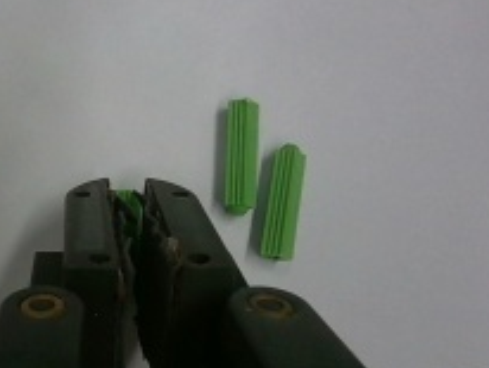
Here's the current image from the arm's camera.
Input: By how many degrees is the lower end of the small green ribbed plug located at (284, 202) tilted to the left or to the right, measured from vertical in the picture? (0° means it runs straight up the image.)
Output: to the left by 8°
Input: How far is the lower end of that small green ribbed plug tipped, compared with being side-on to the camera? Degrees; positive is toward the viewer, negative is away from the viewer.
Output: 16
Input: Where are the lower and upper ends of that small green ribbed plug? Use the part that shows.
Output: (275, 258) and (292, 145)
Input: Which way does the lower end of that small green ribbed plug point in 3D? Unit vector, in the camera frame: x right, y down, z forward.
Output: x=-0.14, y=0.94, z=-0.30
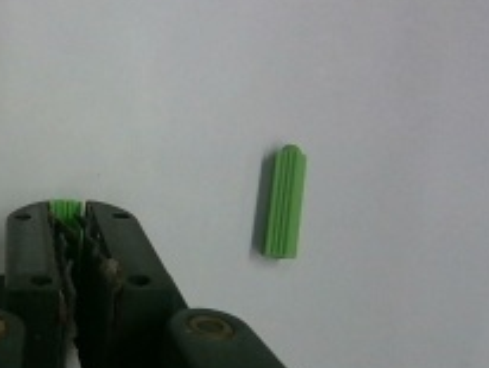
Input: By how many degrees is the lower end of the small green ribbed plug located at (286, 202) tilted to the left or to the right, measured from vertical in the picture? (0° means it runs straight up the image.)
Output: to the left by 6°
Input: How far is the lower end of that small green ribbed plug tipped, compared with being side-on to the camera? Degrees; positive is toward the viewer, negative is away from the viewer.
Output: 12
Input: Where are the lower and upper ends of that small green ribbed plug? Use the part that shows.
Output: (279, 258) and (292, 145)
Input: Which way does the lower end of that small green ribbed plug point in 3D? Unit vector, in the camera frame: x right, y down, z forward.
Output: x=-0.09, y=0.97, z=-0.23
